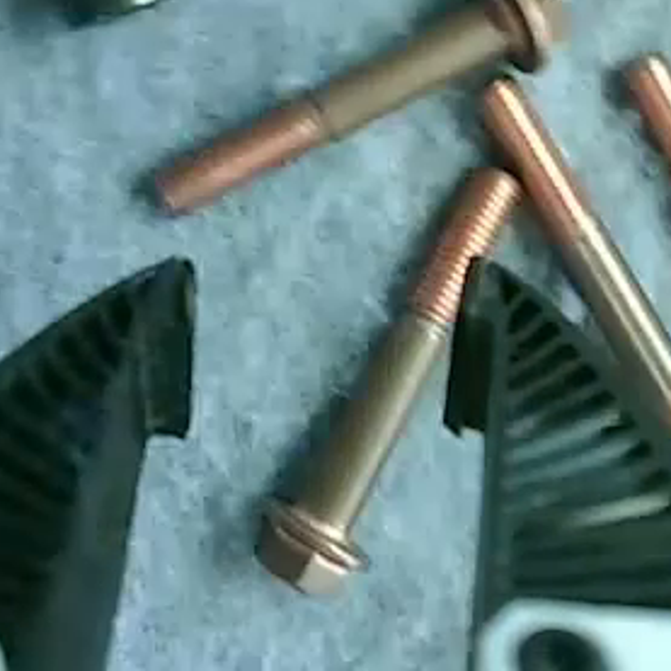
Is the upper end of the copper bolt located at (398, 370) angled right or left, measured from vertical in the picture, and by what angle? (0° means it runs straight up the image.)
Right by 28 deg
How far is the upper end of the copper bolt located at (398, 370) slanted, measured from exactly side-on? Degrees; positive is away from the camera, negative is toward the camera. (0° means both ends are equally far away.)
3
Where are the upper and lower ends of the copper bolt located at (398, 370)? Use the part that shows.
(501, 172) and (288, 582)
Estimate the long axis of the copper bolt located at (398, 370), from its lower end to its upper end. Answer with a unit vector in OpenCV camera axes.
[0.49, -0.87, 0.04]
